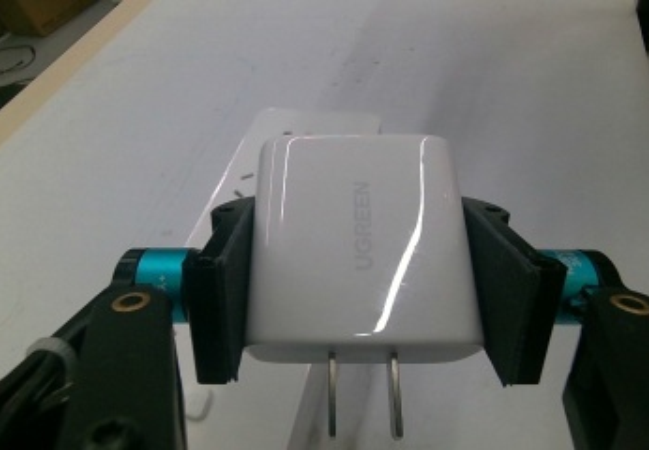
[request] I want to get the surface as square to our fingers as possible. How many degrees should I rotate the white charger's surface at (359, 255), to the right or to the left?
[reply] turn it 2° to the right
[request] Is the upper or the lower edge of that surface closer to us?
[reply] the lower edge
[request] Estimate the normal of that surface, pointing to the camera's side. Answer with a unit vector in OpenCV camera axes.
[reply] (-0.01, -0.42, -0.91)
